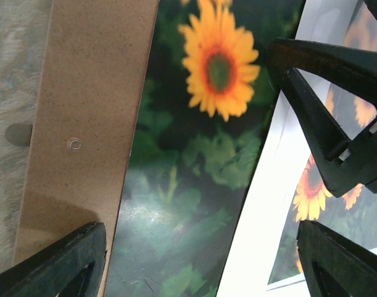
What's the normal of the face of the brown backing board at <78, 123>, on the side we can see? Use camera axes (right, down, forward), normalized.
(0.51, 0.21, -0.83)
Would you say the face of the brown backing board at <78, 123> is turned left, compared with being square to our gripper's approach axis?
no
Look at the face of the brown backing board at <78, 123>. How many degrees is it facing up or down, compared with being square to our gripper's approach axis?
10° up
